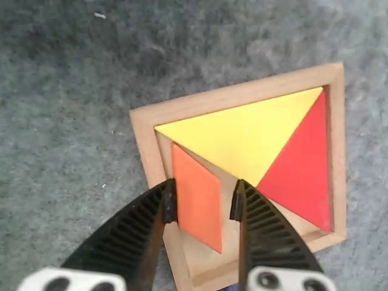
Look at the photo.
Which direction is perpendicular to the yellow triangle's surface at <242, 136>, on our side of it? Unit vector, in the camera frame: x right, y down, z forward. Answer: [0.28, 0.25, -0.93]
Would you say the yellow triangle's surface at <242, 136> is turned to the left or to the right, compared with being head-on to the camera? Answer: to the right
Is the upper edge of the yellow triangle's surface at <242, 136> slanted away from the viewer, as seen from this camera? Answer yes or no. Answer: no
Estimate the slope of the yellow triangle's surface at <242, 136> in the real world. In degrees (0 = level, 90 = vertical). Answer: 1°
